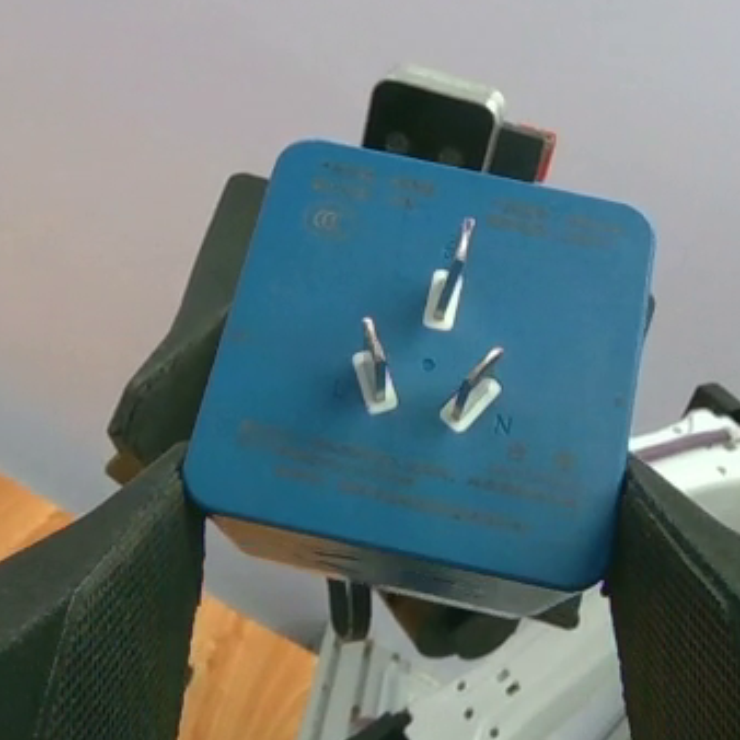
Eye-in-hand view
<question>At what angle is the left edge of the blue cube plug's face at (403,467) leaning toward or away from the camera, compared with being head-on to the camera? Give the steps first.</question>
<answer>Normal (right, down, forward): x=-0.04, y=-0.29, z=-0.96
Result: 1 degree away from the camera.</answer>
